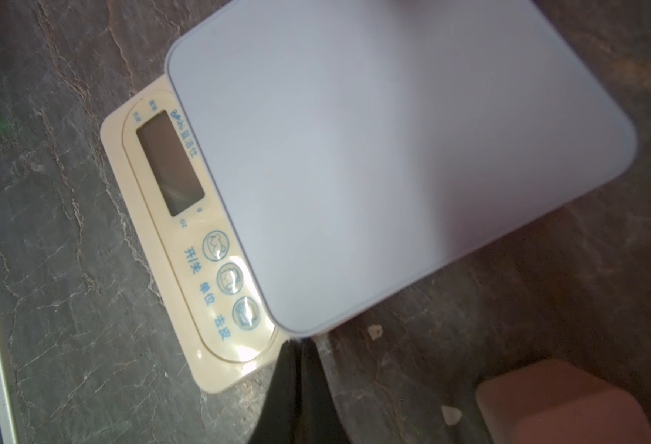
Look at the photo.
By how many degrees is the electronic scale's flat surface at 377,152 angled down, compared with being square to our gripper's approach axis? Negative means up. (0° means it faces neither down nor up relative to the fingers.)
-29
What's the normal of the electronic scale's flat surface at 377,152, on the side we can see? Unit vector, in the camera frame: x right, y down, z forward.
(-0.01, -0.03, -1.00)
